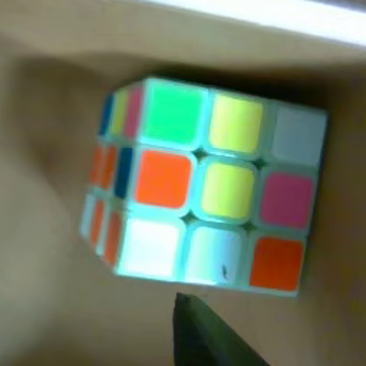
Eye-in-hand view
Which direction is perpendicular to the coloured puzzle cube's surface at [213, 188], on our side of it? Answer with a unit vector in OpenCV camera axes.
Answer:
[0.38, 0.08, -0.92]
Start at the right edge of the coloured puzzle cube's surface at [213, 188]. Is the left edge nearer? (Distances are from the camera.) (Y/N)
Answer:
Y
